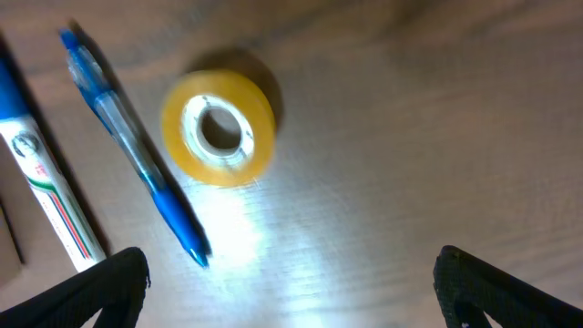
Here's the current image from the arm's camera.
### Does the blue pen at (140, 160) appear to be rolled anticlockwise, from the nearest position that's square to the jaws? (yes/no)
yes

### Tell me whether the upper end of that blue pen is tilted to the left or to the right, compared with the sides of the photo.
to the left

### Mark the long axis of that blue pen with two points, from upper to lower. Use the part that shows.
(59, 31) and (207, 266)

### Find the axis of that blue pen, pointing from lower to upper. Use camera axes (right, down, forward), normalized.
(-0.39, -0.87, -0.31)

